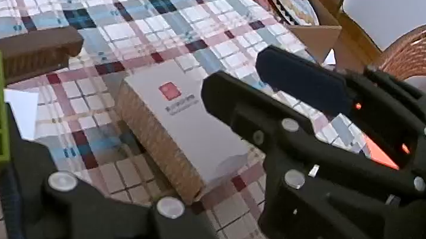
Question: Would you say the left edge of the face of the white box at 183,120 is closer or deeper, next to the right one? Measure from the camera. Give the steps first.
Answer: Normal (right, down, forward): (0.44, -0.62, -0.65)
Result: Closer

